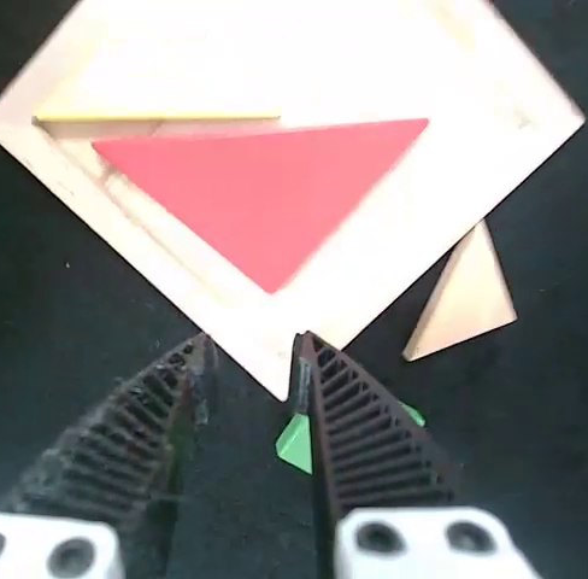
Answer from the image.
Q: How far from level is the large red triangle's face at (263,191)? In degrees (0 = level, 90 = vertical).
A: 1°.
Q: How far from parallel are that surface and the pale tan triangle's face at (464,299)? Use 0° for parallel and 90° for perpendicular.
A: 1°.
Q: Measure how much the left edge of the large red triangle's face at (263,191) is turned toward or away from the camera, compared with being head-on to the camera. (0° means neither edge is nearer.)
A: 4° toward the camera.
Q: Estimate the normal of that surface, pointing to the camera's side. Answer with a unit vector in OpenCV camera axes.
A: [0.12, 0.27, -0.96]
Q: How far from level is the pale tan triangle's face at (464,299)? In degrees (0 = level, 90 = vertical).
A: 1°.
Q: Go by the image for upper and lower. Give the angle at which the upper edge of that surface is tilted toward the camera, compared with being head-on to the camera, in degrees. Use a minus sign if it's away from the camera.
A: 19
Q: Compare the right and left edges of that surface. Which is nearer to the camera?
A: The left edge.
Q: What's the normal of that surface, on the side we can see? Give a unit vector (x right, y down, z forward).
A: [0.11, 0.29, -0.95]
